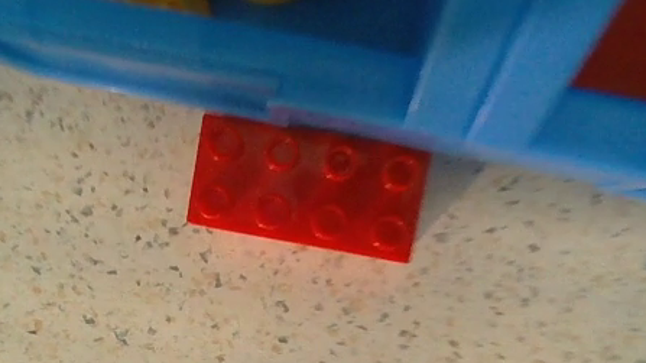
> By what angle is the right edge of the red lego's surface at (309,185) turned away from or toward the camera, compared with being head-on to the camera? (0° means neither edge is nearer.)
Toward by 5 degrees.
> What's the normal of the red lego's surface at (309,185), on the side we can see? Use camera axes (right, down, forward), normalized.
x=-0.06, y=-0.01, z=-1.00
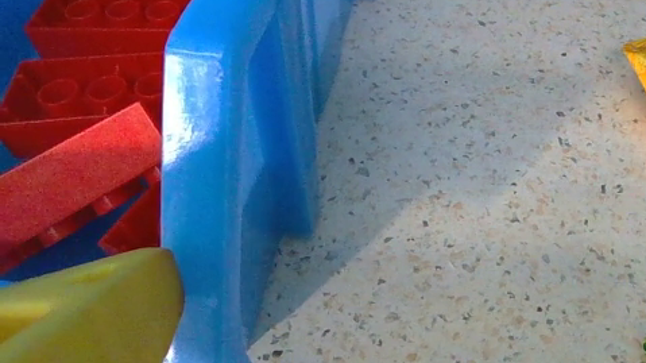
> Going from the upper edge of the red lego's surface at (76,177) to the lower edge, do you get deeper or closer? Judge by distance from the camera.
Deeper.
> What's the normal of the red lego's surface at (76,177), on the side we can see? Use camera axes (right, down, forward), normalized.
x=0.11, y=0.17, z=-0.98
